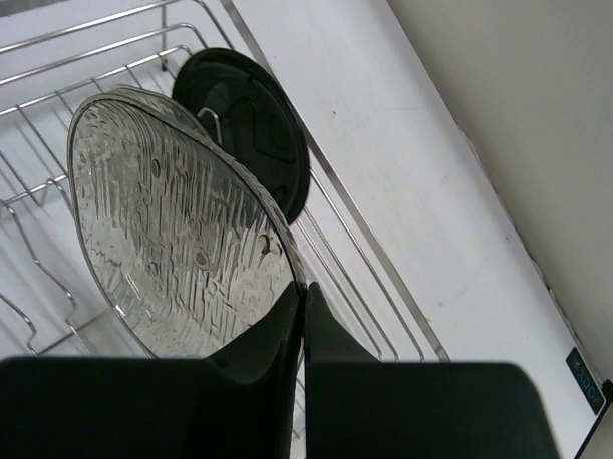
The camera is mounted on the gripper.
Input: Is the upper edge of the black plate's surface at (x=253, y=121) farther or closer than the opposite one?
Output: Closer
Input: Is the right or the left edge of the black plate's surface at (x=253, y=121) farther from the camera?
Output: The left edge
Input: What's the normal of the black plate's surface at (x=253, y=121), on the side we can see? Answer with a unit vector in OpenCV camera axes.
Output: [-0.54, 0.39, -0.74]
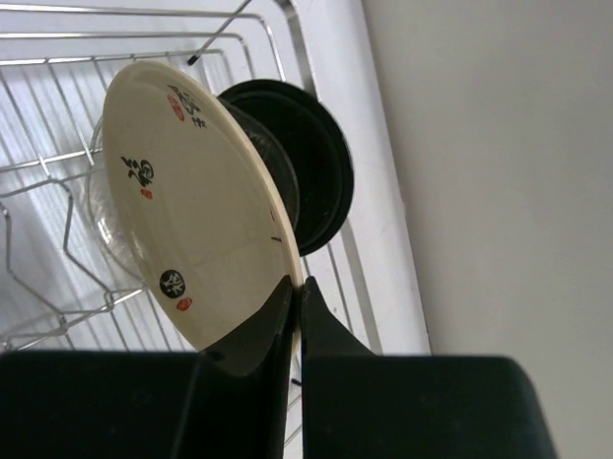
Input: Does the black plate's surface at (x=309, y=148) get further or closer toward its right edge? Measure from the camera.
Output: Closer
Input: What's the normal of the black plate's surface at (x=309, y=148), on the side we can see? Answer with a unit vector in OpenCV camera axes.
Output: [-0.35, 0.29, -0.89]
